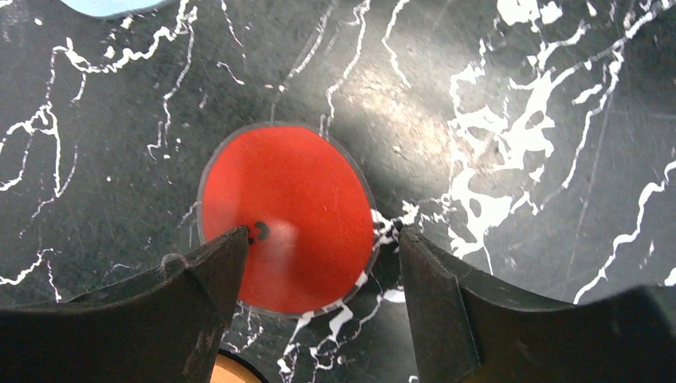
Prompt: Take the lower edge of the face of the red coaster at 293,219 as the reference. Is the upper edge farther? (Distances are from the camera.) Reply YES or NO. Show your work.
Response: Normal (right, down, forward): x=-0.03, y=0.17, z=-0.99
Result: NO

